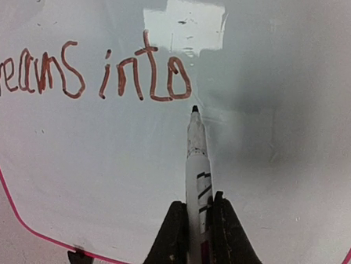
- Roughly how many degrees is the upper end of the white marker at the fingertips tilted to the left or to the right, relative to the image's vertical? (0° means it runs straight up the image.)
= left by 2°
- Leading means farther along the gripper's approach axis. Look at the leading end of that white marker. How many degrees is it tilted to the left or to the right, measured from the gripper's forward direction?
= left by 1°
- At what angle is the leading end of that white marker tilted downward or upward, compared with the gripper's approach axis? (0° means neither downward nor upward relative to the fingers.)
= up by 2°
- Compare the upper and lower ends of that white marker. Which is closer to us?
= lower
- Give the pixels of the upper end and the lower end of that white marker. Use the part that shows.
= (195, 105) and (201, 263)
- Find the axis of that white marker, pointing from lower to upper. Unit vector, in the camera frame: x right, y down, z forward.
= (0.04, -0.65, 0.76)
